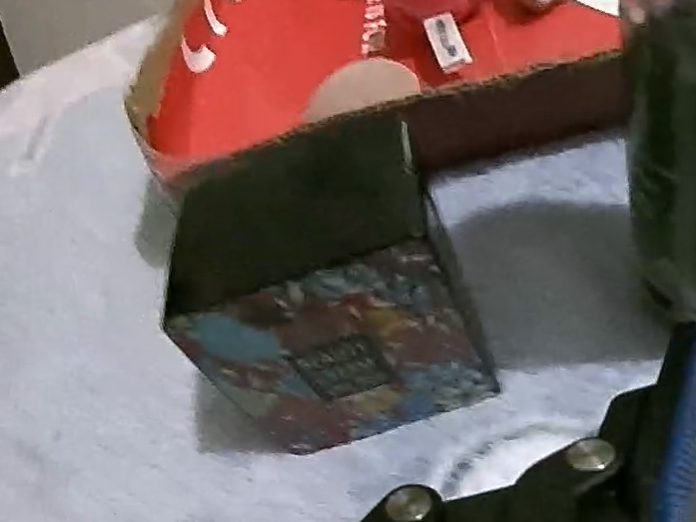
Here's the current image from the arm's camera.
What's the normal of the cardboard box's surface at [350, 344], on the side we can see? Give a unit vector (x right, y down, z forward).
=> x=0.04, y=0.72, z=-0.70
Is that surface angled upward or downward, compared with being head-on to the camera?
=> down
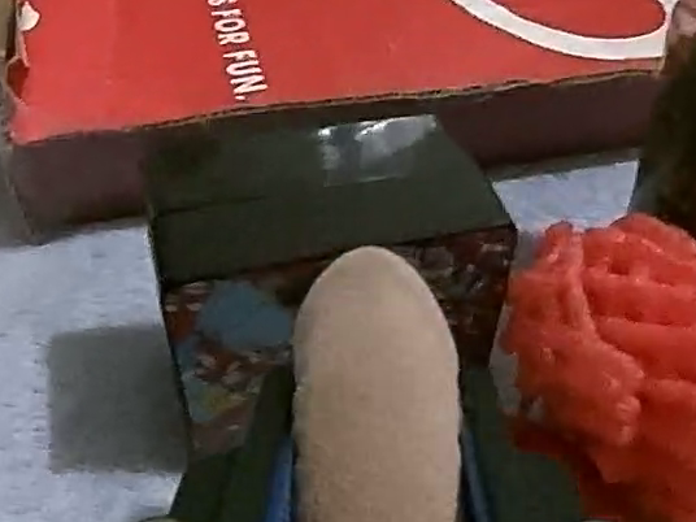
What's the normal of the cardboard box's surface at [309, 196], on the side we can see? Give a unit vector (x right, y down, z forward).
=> x=0.04, y=-0.71, z=-0.70
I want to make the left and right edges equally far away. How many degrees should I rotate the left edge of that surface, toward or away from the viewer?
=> turn it 1 deg away from the viewer
